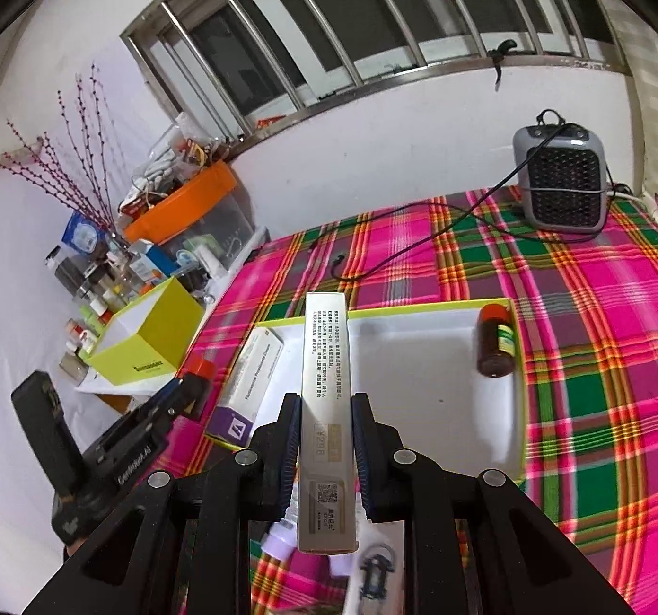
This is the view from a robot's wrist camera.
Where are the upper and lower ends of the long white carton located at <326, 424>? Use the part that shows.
<325, 293> and <327, 553>
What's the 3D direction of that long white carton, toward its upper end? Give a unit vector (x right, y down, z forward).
[-0.01, -0.76, 0.65]
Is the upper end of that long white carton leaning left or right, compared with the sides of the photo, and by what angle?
0°
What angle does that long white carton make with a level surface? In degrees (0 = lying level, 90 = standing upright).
8°
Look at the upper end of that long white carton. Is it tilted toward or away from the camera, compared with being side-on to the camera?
away from the camera
